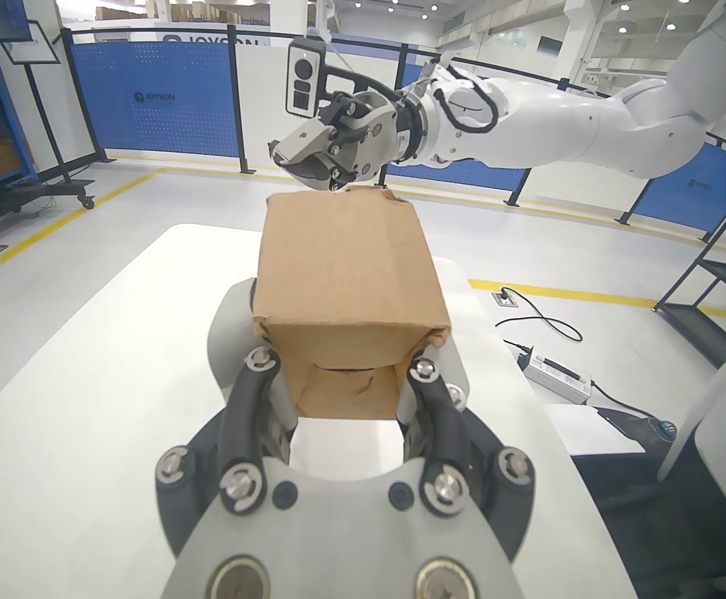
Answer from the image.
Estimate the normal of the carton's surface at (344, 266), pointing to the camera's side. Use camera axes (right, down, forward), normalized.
(0.10, -0.55, -0.83)
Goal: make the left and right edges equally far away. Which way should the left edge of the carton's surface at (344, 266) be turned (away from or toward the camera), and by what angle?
Turn it 4° away from the camera
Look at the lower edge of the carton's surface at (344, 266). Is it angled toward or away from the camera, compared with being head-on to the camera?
Toward
